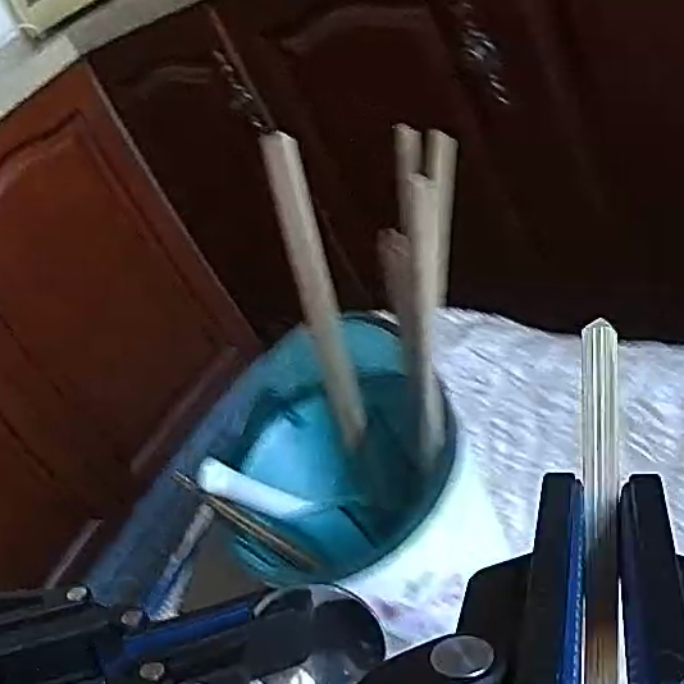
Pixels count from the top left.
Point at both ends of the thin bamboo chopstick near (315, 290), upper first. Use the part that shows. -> (276, 131) and (360, 447)
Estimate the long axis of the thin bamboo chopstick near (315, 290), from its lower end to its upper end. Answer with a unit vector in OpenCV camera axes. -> (-0.26, -0.93, -0.24)
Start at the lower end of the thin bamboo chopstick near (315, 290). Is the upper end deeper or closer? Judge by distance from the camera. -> closer
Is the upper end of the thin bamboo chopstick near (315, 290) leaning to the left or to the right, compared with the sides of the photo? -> left
